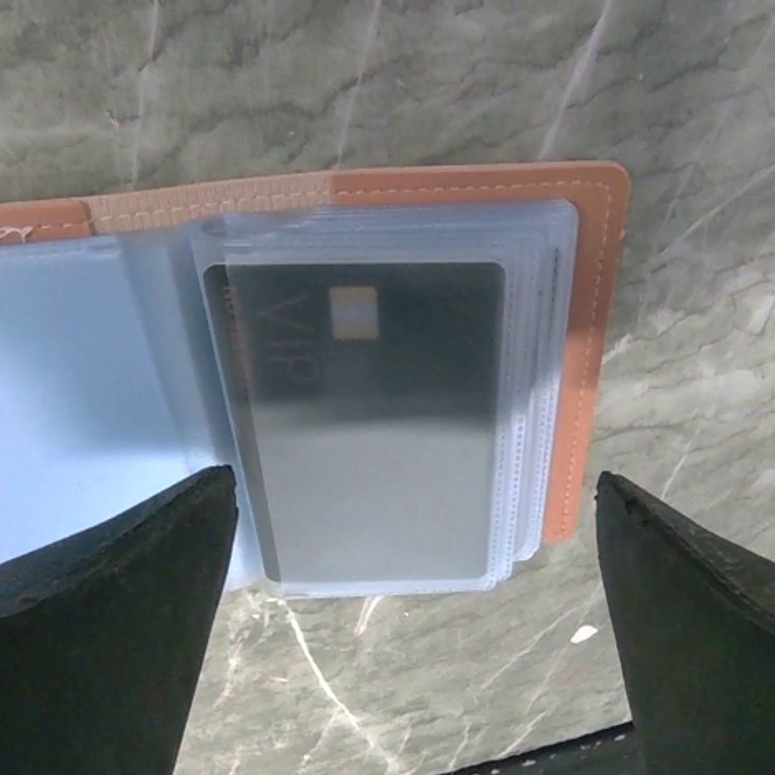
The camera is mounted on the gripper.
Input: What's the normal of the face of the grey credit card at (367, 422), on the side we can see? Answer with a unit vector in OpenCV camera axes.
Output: (0.01, 0.58, -0.82)
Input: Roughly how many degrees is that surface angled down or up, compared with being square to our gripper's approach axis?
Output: Up by 14°
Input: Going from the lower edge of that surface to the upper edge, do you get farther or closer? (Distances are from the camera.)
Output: Closer
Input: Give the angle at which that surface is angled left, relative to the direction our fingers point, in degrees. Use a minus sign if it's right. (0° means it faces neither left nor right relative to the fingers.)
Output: -5
